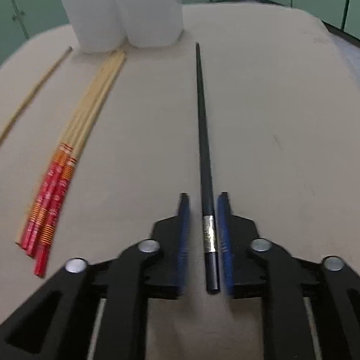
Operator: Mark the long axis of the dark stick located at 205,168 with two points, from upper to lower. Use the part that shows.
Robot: 197,43 and 212,293
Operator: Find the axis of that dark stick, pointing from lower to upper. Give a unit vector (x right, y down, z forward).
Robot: (0.01, -0.85, 0.53)
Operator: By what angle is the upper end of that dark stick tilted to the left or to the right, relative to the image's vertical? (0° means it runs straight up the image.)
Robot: 4° to the left.
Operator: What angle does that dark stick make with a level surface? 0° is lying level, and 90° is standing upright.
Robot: 0°.
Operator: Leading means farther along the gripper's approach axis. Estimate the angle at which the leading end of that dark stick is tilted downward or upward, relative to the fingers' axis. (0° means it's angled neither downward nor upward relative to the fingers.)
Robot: 33° upward.
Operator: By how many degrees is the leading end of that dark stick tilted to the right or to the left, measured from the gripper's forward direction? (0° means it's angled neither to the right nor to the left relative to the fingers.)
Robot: 3° to the left.
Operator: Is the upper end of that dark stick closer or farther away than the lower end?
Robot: Farther away.
